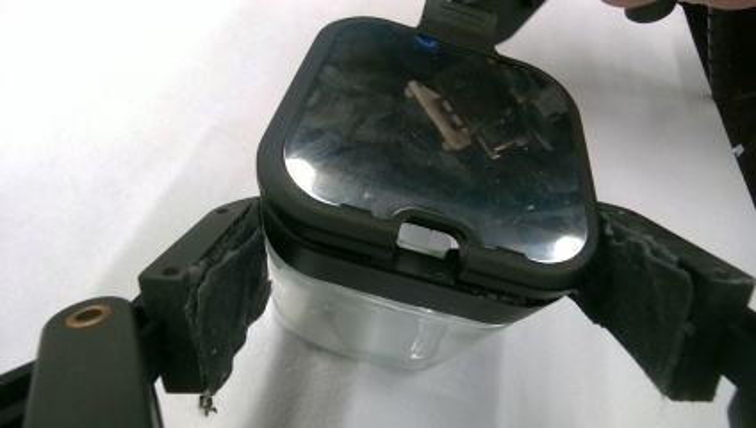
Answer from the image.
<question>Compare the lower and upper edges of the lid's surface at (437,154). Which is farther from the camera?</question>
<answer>Upper</answer>
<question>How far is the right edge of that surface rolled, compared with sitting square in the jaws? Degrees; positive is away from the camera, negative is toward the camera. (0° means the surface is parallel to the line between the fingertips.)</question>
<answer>10</answer>
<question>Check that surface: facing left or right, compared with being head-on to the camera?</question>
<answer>Right</answer>
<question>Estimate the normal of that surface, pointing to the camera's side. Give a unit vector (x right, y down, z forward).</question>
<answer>x=0.18, y=-0.48, z=-0.86</answer>
